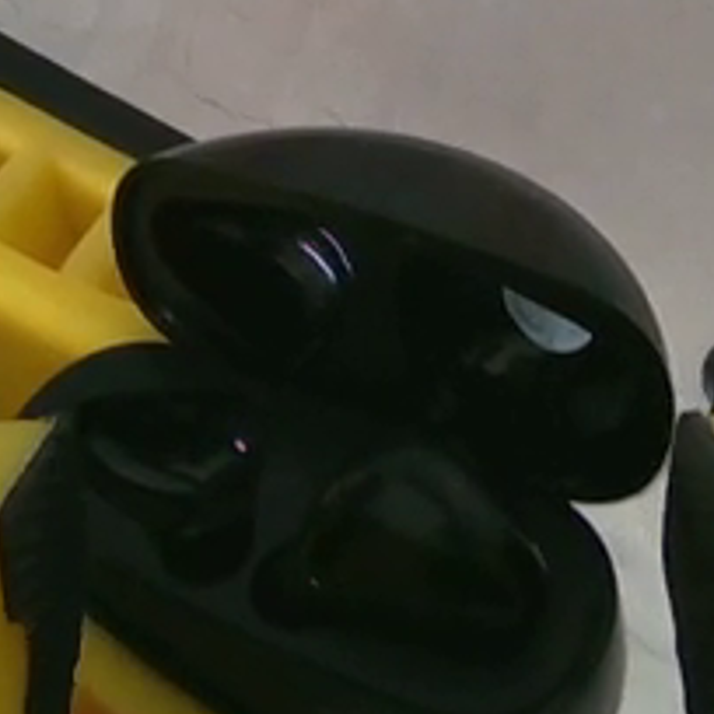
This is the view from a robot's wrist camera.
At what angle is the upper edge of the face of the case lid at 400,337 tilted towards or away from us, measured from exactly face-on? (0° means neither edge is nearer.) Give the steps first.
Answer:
Normal (right, down, forward): x=-0.43, y=0.47, z=-0.77
Result: towards by 31 deg
